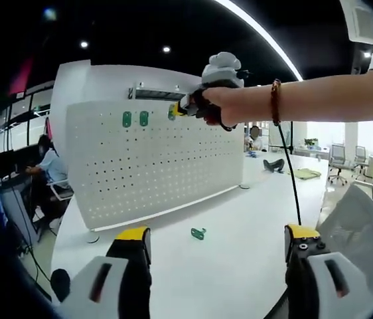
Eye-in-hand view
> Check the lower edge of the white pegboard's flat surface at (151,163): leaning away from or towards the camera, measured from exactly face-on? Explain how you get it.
Normal (right, down, forward): (0.52, 0.14, -0.84)
Result: Away from the camera.
